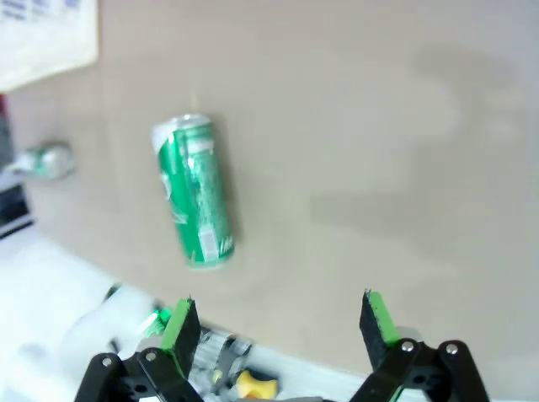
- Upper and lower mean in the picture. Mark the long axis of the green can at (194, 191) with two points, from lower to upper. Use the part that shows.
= (213, 265) and (178, 116)
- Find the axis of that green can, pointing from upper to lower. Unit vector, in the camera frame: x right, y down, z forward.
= x=0.15, y=0.93, z=0.35
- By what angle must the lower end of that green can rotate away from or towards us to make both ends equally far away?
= Turn it 17° towards us.
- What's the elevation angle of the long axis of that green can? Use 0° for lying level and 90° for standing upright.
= 1°.
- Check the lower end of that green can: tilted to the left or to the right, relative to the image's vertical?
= Right.
